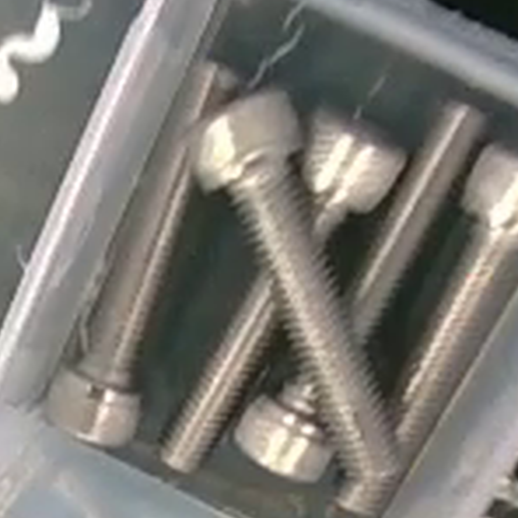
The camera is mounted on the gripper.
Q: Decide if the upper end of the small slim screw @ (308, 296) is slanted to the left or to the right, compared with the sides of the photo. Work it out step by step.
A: Ends: upper (232, 104); lower (380, 481)
Result: left
